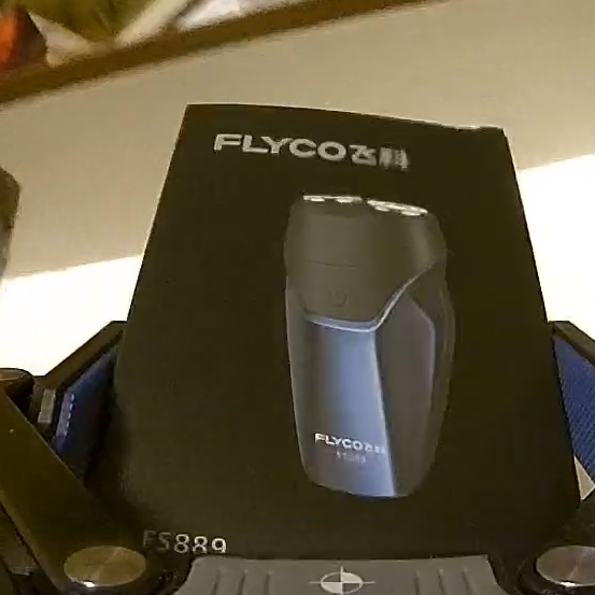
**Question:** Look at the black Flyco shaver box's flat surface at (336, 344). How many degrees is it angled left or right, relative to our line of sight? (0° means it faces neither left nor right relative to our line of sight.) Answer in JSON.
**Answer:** {"direction": "right", "degrees": 6}

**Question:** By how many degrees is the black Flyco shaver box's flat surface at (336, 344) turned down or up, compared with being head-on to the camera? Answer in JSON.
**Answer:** {"direction": "up", "degrees": 22}

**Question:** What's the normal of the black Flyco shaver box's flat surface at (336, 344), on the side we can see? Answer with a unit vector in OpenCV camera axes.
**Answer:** (0.06, -0.42, -0.91)

